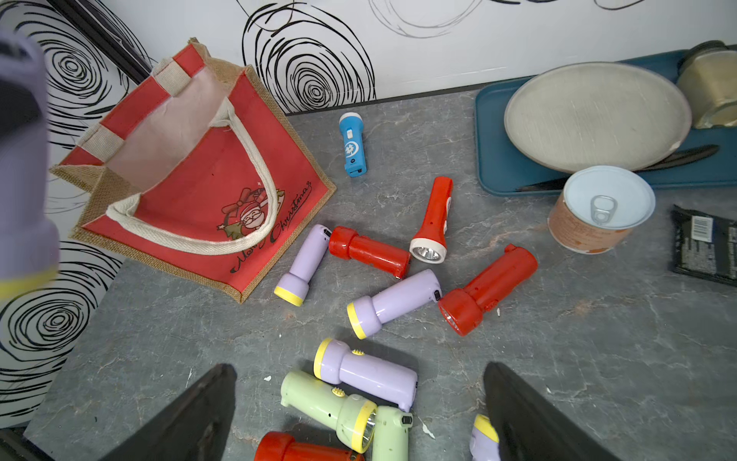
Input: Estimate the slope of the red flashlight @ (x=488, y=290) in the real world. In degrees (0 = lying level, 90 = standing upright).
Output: 6°
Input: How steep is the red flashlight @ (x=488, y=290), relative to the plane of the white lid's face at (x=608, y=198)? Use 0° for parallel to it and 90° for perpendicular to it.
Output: 9°
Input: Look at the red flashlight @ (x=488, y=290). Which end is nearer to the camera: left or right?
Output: left
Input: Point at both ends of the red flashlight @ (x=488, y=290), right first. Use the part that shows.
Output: (x=530, y=253) and (x=449, y=324)
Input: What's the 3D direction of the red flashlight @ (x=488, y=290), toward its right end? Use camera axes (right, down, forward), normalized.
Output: [0.81, -0.57, 0.16]
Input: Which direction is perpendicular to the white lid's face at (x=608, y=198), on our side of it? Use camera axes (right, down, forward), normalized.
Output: [-0.32, -0.42, -0.85]
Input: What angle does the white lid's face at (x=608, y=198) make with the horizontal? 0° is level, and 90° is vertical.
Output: 3°
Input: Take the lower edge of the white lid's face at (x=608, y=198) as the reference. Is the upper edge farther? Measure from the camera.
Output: yes
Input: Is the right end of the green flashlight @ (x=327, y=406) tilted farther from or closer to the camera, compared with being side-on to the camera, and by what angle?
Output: closer by 29°
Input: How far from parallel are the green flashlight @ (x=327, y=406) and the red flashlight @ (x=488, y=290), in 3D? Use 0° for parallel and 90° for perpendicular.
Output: 57°
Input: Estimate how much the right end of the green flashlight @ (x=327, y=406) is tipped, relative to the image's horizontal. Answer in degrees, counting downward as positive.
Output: 32
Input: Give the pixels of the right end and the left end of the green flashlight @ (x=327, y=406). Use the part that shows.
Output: (x=373, y=434) and (x=284, y=378)
